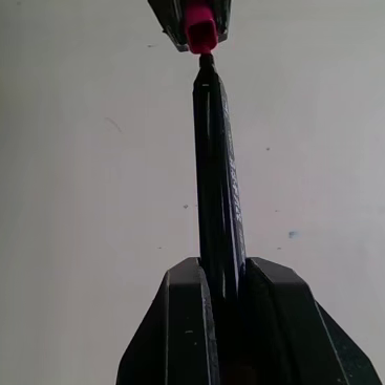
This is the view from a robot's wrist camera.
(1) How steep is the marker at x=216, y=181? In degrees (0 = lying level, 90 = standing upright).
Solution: 7 deg
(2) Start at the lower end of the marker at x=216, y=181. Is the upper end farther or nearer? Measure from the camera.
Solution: farther
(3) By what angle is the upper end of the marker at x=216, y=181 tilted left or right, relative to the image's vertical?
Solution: left by 5 deg
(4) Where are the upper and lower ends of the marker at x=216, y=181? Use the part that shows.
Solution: x=204, y=53 and x=226, y=300
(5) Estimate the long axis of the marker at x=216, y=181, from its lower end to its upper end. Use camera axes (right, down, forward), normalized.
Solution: x=-0.06, y=-0.88, z=0.48
